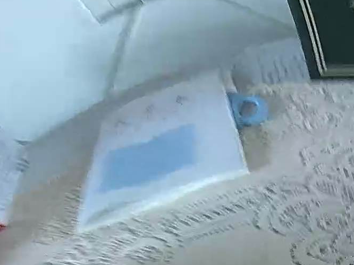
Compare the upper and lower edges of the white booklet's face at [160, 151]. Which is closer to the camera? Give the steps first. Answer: Normal (right, down, forward): x=-0.41, y=-0.73, z=-0.55
Result: The lower edge
